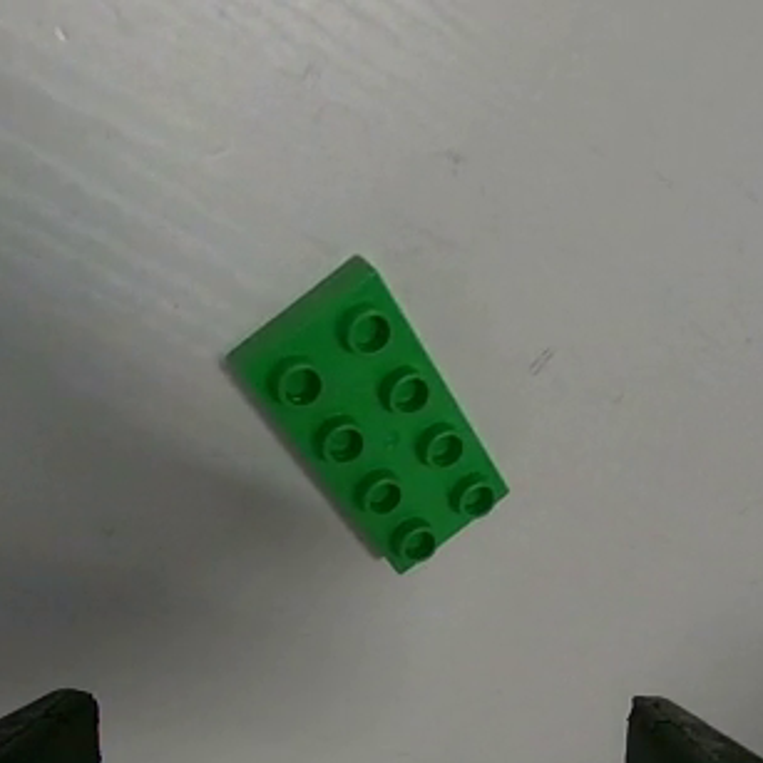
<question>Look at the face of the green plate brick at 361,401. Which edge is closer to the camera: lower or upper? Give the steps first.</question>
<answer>Normal (right, down, forward): x=0.36, y=0.38, z=-0.85
Result: Upper.</answer>
